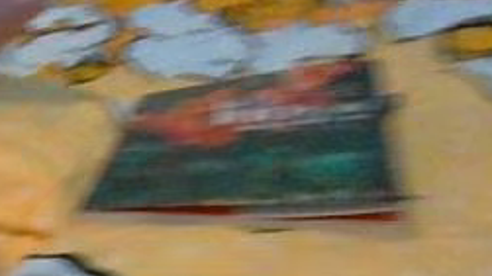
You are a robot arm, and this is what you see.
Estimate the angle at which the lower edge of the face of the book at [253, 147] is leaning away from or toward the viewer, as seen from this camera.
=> 69 deg toward
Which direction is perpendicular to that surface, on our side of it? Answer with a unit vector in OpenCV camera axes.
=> x=-0.05, y=-0.93, z=-0.35
